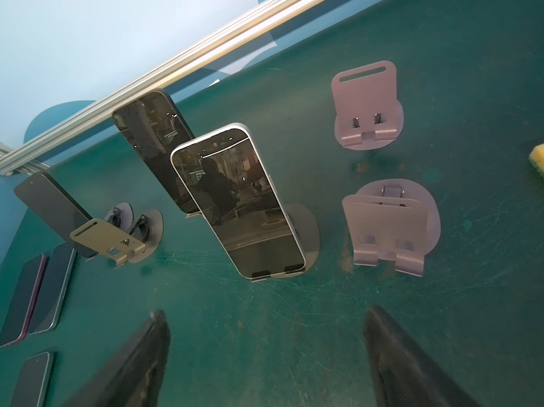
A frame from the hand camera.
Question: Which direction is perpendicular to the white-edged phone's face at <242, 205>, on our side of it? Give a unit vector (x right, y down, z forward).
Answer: x=-0.09, y=0.59, z=-0.80

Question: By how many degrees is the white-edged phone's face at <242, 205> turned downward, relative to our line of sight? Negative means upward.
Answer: 37

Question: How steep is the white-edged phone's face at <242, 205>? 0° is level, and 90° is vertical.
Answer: 62 degrees.

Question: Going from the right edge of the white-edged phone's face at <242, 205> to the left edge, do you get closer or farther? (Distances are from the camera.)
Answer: Farther.

